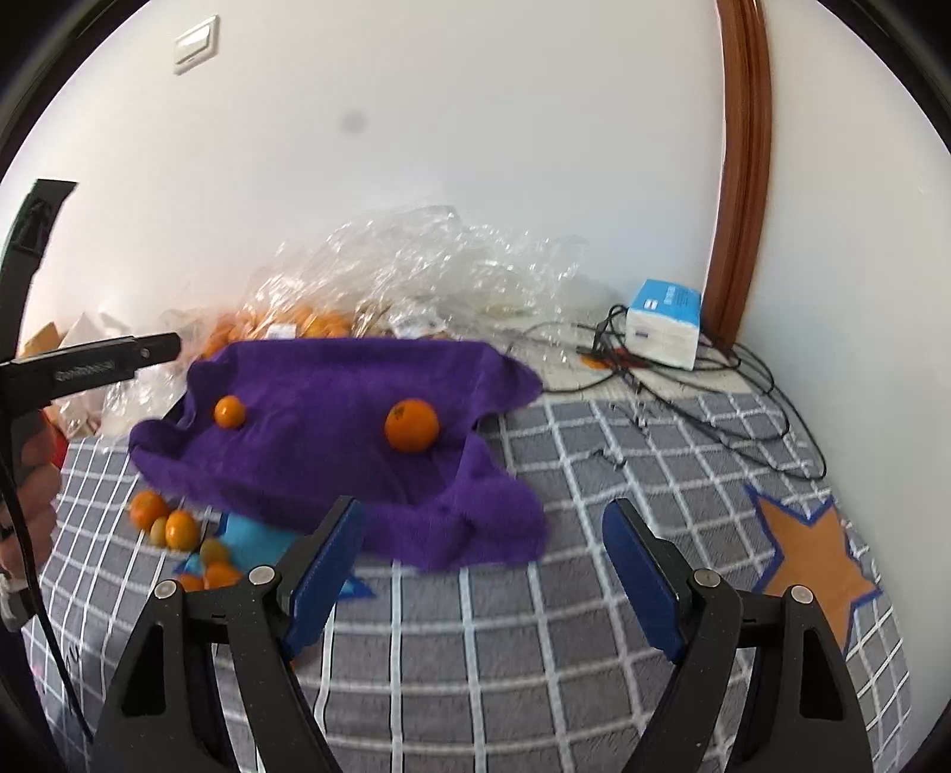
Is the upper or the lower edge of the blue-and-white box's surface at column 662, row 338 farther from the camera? lower
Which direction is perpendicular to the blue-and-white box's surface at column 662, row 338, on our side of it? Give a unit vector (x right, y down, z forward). [-0.54, 0.44, -0.72]
